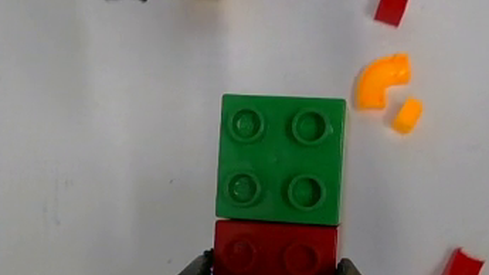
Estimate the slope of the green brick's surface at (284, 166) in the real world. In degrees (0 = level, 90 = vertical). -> 17°
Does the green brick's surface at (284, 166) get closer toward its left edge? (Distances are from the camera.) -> no
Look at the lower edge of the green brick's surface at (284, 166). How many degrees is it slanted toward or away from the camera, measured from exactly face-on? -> 3° toward the camera
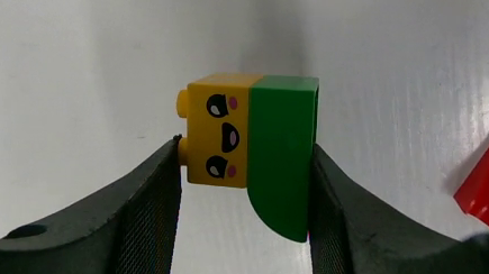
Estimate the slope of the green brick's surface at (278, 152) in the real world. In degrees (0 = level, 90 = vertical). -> 4°
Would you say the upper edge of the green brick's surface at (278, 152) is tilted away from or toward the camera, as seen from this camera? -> toward the camera
